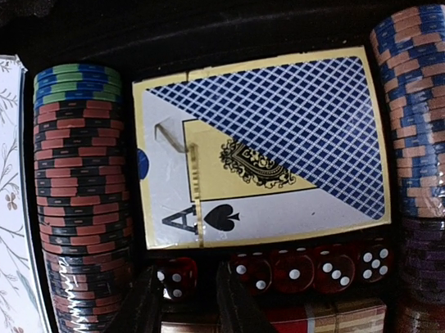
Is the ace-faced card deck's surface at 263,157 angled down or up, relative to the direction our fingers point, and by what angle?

Up by 32°

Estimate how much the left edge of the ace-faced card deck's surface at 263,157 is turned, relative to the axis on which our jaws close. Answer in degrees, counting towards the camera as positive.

-15

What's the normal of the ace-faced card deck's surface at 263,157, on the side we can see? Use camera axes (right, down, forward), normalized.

x=-0.13, y=0.01, z=-0.99

